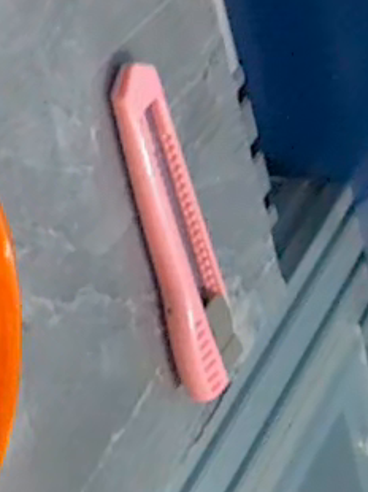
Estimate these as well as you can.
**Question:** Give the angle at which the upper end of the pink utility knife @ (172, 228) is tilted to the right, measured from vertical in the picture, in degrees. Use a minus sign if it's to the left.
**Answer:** -15

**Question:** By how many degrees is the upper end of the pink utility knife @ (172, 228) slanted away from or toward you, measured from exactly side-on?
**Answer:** 30° toward me

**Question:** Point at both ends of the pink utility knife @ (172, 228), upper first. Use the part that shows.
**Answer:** (129, 64) and (217, 401)

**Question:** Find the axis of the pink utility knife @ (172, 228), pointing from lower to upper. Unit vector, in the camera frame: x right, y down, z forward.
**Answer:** [-0.19, -0.84, -0.51]

